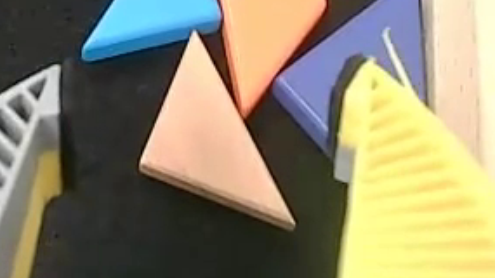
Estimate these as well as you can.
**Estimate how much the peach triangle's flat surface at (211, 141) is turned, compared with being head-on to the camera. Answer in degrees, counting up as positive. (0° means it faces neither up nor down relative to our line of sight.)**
13

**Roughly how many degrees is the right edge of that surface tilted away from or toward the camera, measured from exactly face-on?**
Away by 8°.

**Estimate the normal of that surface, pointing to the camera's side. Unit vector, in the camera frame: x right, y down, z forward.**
[0.18, -0.22, -0.96]

